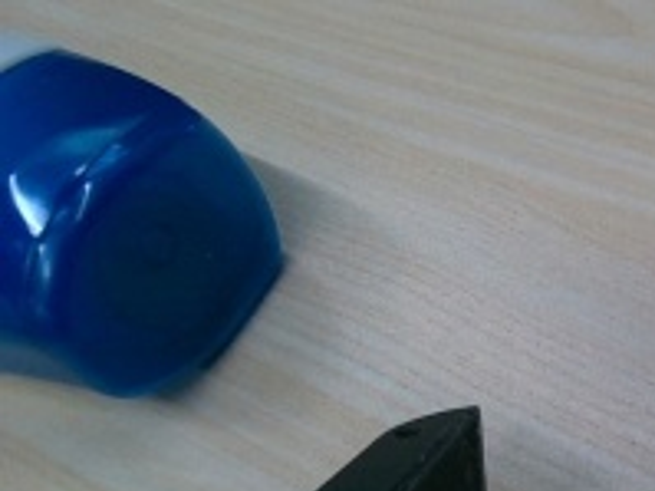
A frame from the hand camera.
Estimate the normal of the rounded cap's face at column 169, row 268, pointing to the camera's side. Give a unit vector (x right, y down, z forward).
x=0.78, y=0.16, z=-0.61

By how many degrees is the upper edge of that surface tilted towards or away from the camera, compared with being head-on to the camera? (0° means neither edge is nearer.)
Towards the camera by 13 deg.

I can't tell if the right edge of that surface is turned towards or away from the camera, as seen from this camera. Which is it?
Away from the camera.

